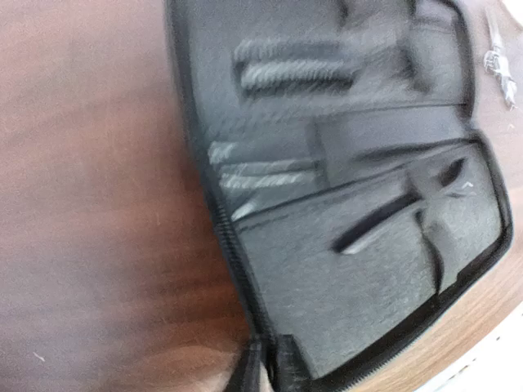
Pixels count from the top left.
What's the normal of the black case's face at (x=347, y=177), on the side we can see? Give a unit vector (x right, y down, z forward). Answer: [0.20, -0.07, -0.98]
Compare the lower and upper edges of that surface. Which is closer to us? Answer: The lower edge.
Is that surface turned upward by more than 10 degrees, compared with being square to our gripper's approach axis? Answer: Yes.
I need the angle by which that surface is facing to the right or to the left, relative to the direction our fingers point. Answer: 15 degrees to the right.
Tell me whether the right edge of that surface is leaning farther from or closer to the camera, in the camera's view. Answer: Farther from the camera.
